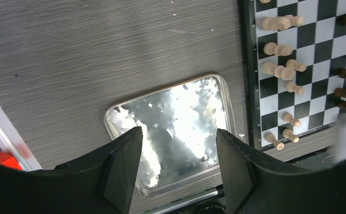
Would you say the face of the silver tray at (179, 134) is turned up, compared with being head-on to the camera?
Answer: No.
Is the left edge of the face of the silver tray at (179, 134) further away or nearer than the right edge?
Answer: Nearer.
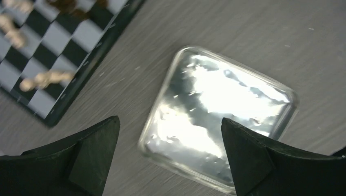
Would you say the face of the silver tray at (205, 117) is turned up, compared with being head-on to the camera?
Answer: No.
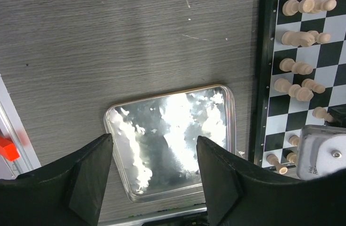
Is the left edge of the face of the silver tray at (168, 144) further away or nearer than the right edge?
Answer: Nearer.
